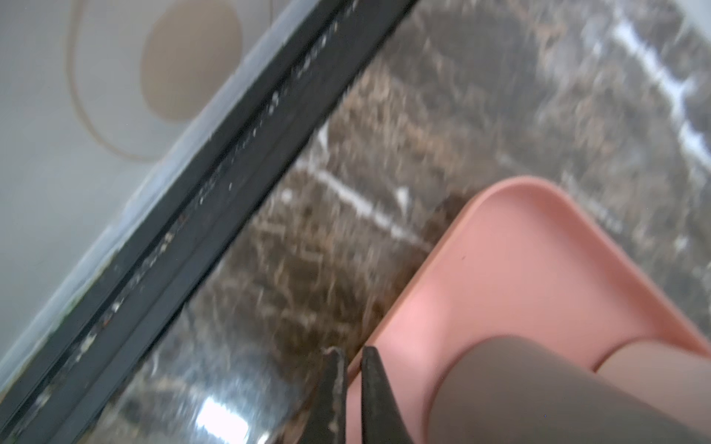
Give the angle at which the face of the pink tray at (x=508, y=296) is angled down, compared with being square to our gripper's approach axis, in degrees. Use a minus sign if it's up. -28
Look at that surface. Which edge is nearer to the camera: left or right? The left edge
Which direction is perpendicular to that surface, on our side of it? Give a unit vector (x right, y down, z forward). x=0.18, y=-0.02, z=-0.98
